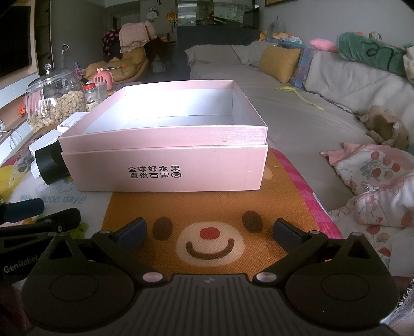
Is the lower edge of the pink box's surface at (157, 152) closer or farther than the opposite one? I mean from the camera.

Farther.

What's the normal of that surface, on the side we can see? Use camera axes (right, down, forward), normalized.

x=0.04, y=0.53, z=-0.85

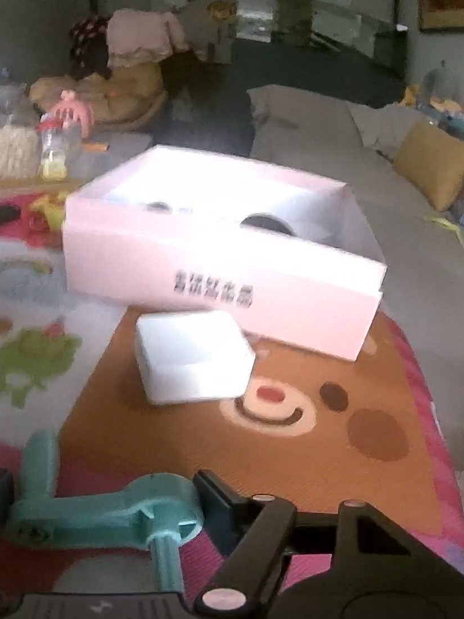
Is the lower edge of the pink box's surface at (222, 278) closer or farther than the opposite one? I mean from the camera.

Farther.

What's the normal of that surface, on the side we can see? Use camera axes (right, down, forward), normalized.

x=-0.14, y=0.48, z=-0.87

